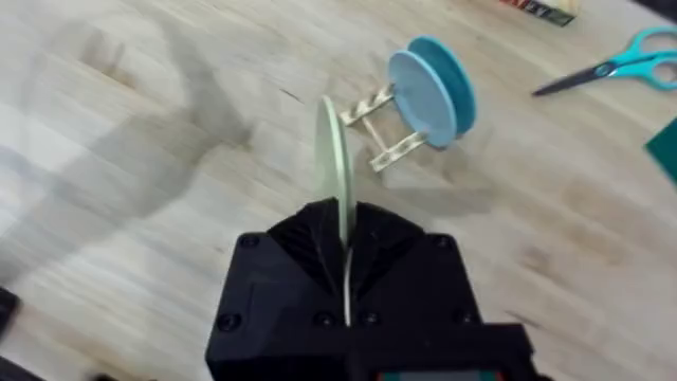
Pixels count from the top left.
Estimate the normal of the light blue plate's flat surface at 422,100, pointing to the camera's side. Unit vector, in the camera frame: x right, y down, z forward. [-0.81, 0.57, -0.15]
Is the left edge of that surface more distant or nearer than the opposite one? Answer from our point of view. more distant
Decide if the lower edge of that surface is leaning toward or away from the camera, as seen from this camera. away
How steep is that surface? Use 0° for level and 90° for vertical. 82 degrees
